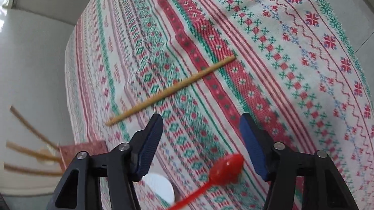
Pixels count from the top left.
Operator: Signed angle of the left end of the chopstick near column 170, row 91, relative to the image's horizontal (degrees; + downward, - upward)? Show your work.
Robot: Ends: left column 105, row 125; right column 235, row 56
Result: 28
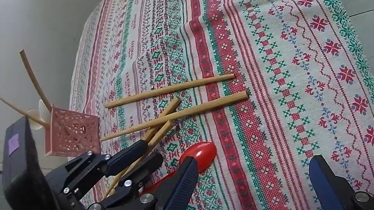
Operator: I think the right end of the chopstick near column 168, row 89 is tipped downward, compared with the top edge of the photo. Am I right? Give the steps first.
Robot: Ends: right column 235, row 75; left column 104, row 106
Result: Nope.
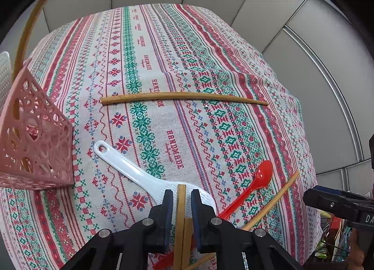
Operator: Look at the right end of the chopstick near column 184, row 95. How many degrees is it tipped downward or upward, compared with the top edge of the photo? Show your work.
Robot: Ends: right column 268, row 104; left column 100, row 101
Result: Downward by 1 deg.
